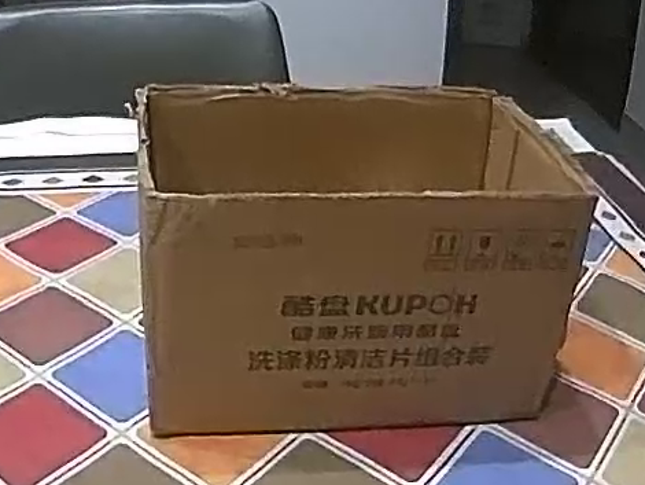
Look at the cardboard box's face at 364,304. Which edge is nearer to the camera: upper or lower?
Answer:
upper
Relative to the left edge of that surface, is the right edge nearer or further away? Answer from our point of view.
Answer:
further away
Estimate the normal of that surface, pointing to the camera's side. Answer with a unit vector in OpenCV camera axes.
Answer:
x=0.17, y=0.51, z=-0.84
